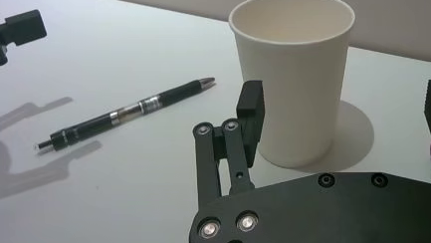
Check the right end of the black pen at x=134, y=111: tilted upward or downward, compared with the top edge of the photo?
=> up
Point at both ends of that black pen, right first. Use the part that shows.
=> x=214, y=80 and x=35, y=149
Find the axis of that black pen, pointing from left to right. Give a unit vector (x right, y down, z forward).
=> x=0.89, y=-0.37, z=0.27
